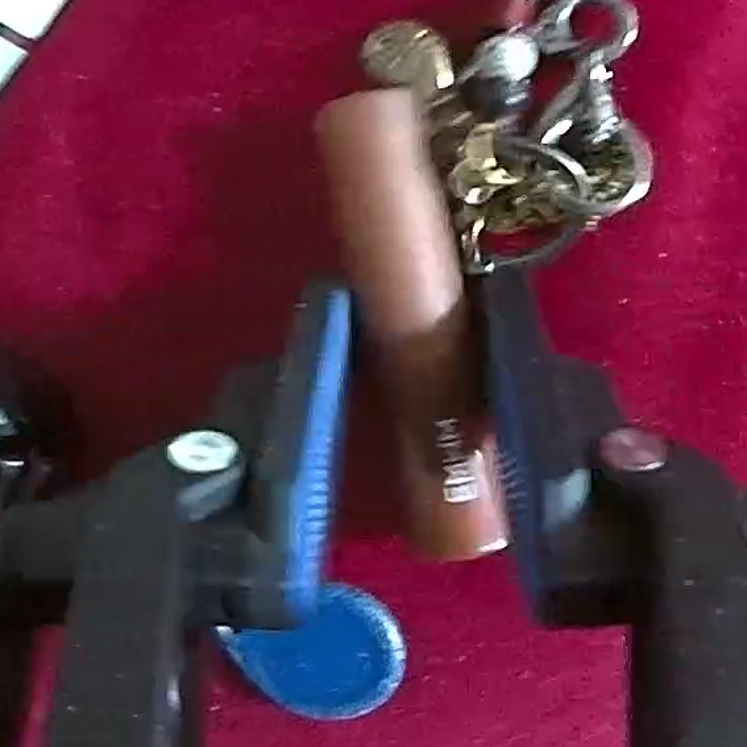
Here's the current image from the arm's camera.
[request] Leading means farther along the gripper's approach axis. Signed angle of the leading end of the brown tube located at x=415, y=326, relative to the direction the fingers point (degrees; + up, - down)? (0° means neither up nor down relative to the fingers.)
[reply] 63
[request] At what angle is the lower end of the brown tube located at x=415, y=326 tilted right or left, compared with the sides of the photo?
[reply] right by 13 degrees
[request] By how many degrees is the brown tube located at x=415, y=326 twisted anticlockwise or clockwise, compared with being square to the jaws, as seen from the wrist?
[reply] anticlockwise by 15 degrees
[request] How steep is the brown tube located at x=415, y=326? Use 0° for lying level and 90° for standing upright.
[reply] 2 degrees
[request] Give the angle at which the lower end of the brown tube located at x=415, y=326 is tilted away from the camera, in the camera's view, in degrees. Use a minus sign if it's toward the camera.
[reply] 6
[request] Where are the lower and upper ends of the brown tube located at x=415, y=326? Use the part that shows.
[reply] x=471, y=558 and x=361, y=92
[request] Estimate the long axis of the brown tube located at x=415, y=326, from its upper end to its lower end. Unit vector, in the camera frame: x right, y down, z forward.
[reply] x=0.22, y=0.97, z=0.14
